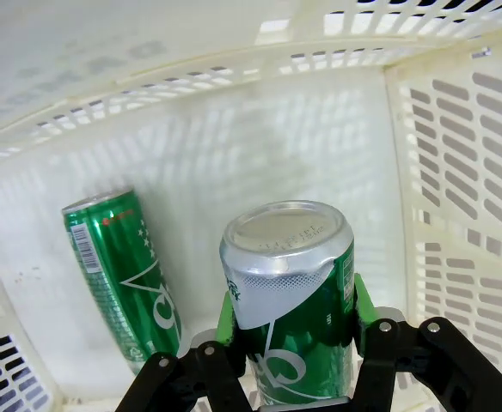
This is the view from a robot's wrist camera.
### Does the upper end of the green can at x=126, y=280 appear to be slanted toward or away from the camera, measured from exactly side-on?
Toward.

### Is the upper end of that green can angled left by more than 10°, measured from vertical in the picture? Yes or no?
Yes.

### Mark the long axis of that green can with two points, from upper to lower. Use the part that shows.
x=98, y=194 and x=162, y=362

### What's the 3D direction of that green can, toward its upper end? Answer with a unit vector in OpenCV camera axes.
x=-0.22, y=-0.95, z=-0.20

